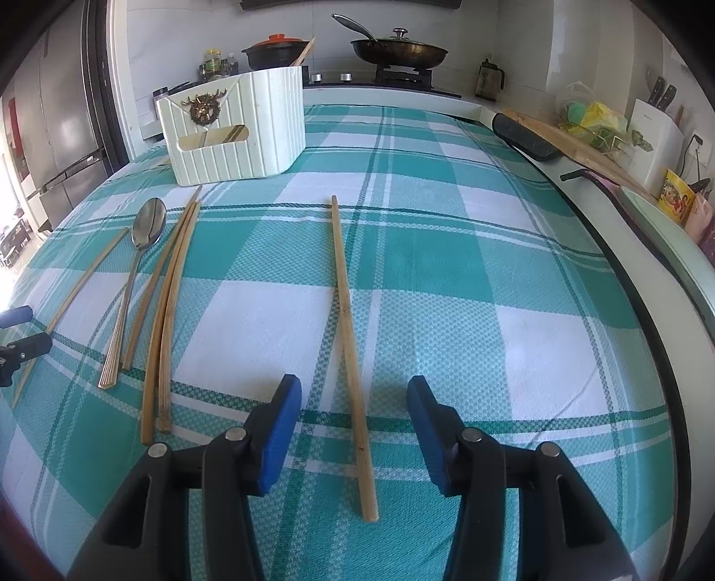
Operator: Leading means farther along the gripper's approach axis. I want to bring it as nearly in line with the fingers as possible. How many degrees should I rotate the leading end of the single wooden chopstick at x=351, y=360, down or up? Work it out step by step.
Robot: Ends: upper x=332, y=195; lower x=371, y=522
Axis, lower to upper (right, down, forward): [-0.12, -0.73, 0.68]
Fingers: [-0.02, -0.19, 0.98]
Result: turn it down by 36 degrees
